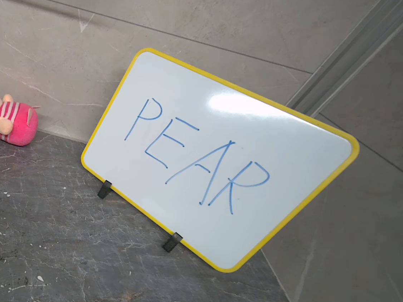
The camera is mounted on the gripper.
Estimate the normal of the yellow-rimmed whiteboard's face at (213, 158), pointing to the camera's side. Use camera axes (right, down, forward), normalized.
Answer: (-0.03, -0.07, -1.00)
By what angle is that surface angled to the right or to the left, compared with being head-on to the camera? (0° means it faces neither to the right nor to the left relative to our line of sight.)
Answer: 0°
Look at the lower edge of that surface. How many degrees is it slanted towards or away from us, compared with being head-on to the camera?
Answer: towards by 3°
